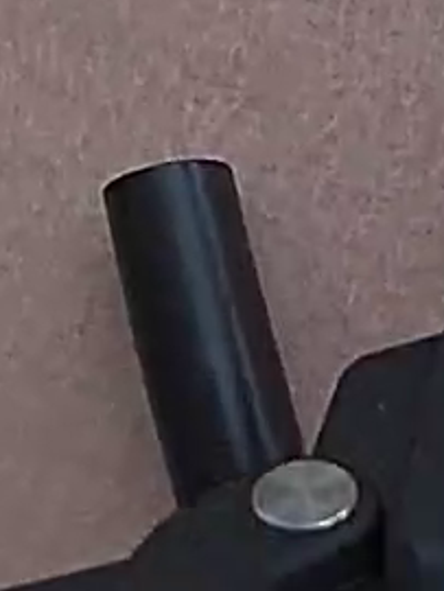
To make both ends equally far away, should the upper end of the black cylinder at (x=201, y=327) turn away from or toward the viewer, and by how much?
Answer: turn it 6° toward the viewer
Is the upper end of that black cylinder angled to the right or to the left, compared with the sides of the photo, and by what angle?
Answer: 13° to the left
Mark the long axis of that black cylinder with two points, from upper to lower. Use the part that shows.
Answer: (x=164, y=160) and (x=243, y=492)
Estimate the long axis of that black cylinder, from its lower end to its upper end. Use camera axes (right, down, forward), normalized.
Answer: (-0.21, -0.97, 0.13)
